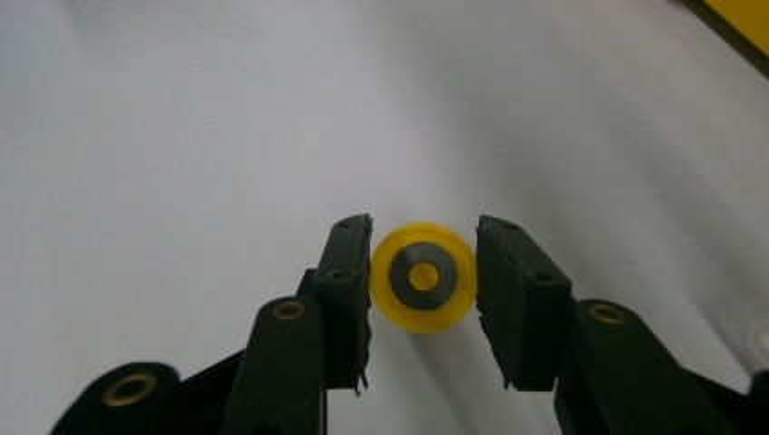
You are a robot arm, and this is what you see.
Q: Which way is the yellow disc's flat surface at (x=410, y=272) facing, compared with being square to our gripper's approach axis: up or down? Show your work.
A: Normal (right, down, forward): (-0.04, -0.09, -1.00)
Fingers: (-0.01, -0.31, 0.95)
Result: Up
